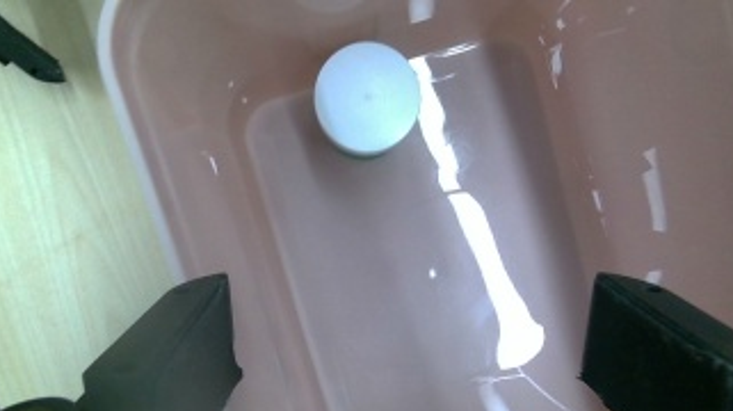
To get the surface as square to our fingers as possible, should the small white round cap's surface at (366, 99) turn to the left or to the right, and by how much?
turn it right by 1°
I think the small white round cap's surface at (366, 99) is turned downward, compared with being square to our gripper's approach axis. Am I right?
no
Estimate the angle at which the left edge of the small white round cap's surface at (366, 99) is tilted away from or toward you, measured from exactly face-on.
away by 1°
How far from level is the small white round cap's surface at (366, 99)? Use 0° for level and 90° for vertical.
1°
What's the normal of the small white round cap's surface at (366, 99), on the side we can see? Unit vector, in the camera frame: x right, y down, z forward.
[-0.01, -0.04, -1.00]
